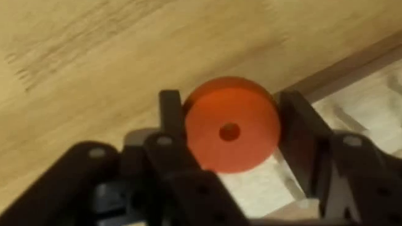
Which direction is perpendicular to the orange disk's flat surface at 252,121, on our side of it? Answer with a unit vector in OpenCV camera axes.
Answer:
(0.08, 0.36, -0.93)
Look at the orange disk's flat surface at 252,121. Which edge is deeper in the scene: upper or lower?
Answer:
lower
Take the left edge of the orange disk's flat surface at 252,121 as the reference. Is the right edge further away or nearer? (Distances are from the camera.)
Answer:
further away
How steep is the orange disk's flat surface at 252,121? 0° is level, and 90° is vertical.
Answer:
9°
